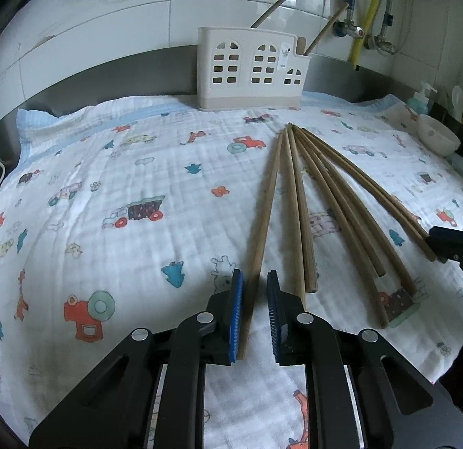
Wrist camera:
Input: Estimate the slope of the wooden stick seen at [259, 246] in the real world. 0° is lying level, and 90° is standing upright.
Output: 1 degree
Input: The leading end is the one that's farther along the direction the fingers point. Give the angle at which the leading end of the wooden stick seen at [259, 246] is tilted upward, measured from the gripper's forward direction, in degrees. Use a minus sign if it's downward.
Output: 35
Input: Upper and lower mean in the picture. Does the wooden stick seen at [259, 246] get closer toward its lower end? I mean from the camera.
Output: yes
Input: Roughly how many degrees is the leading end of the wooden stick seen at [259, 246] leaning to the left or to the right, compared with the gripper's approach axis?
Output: right by 12 degrees
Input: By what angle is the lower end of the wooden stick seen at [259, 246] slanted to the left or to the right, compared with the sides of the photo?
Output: left by 11 degrees
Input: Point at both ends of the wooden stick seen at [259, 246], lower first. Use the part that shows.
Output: [237, 359] and [280, 132]
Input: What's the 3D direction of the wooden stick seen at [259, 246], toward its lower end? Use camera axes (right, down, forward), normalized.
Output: [-0.23, 0.76, -0.61]
